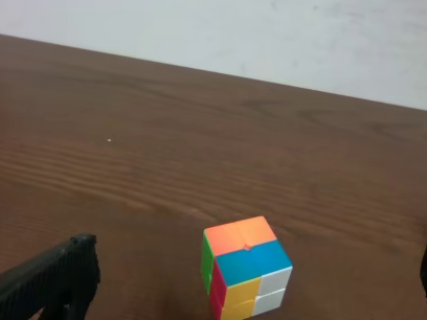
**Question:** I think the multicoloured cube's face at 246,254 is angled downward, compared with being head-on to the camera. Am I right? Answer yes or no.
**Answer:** no

